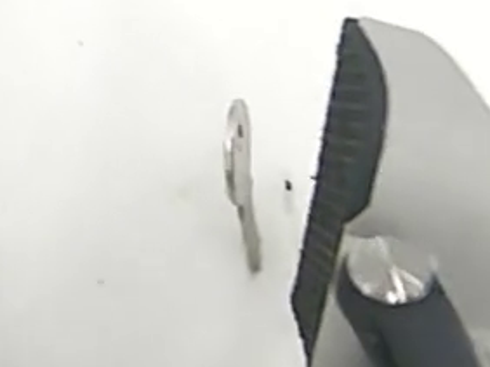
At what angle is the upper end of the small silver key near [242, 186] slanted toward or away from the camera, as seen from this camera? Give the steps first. Ends: upper [231, 98]; lower [254, 275]
Axis, lower to upper (right, down, forward): (-0.12, -0.97, 0.21)
Result: away by 12 deg
